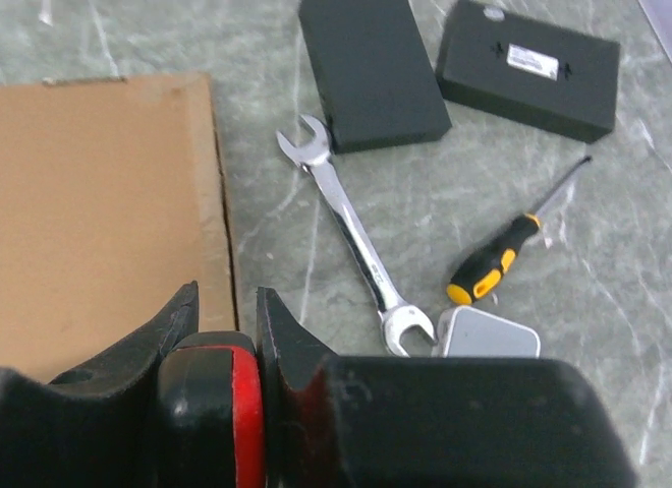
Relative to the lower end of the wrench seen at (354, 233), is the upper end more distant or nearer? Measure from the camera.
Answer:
More distant
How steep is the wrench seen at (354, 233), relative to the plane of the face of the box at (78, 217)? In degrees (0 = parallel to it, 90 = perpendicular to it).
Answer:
0°
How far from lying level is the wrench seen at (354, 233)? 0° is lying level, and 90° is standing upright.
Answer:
0°
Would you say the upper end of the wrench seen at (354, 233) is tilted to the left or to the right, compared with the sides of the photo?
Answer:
Left
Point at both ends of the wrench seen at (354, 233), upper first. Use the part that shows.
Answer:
(295, 118) and (415, 353)
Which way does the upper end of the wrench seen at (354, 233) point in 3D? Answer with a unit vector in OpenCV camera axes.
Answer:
x=-0.43, y=-0.89, z=0.15
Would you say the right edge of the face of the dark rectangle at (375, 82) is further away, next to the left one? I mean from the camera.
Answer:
Yes
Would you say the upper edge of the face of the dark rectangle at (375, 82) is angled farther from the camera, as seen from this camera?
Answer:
Yes
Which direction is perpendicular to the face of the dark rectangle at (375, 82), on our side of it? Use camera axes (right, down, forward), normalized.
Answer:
x=0.23, y=-0.27, z=-0.93
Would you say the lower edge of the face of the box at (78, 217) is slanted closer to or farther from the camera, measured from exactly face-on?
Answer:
Closer
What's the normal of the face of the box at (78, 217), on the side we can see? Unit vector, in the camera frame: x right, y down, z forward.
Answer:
x=0.23, y=-0.27, z=-0.94
